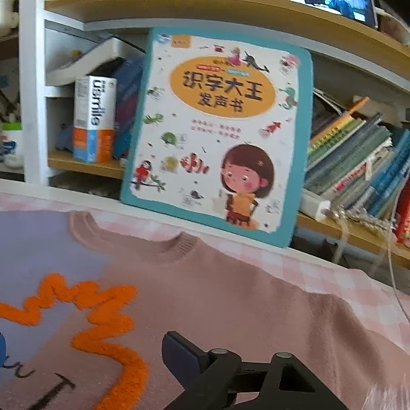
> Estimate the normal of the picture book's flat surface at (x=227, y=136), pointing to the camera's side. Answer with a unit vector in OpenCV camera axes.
(-0.12, -0.01, -0.99)
